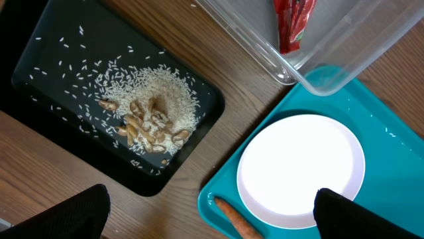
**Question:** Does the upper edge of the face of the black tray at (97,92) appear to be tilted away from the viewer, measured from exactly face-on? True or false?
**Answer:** false

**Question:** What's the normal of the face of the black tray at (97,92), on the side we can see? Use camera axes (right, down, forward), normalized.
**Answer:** (0.00, 0.26, -0.97)

